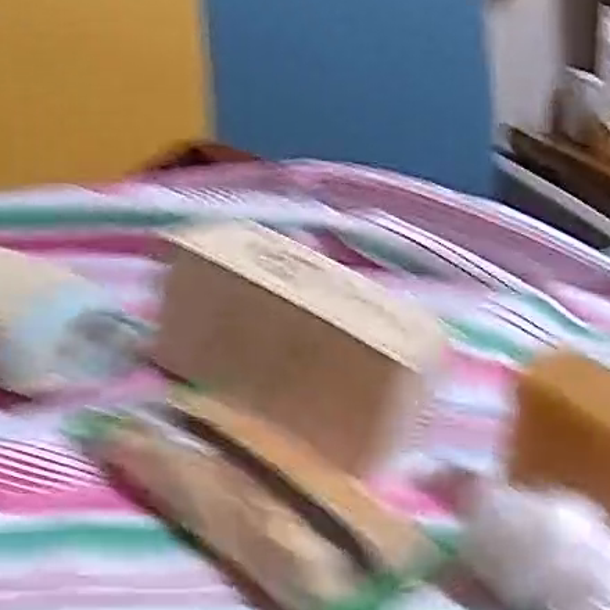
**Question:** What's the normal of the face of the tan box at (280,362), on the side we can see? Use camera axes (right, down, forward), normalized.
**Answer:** [-0.49, 0.18, -0.85]

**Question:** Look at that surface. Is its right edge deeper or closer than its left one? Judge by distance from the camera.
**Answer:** closer

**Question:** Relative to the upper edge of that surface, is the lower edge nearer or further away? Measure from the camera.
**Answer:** further away

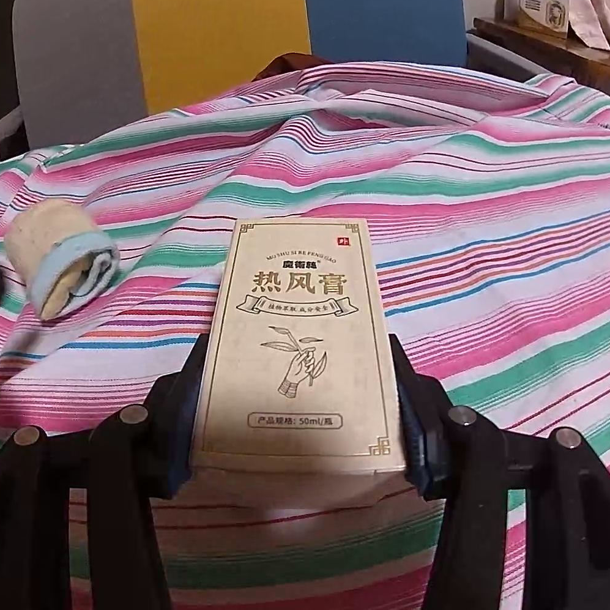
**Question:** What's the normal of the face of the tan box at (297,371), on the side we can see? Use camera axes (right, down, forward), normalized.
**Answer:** [0.02, -0.63, -0.77]

